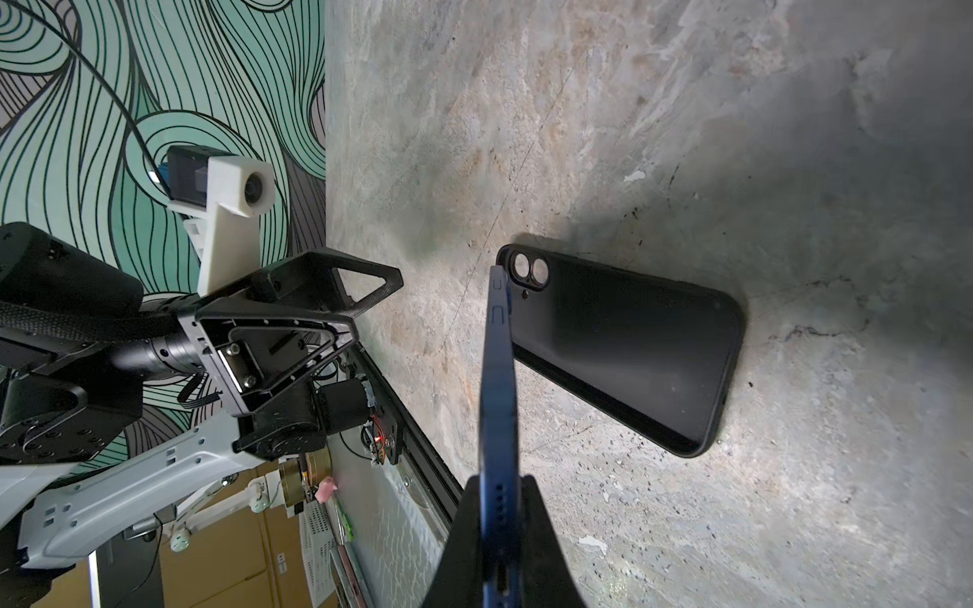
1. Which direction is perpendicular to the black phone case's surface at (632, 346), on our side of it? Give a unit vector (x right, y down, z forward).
(-0.79, 0.12, -0.60)
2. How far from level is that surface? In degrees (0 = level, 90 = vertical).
1°.
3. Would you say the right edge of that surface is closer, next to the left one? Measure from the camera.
Yes.
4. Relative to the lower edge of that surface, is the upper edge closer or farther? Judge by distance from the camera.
Closer.
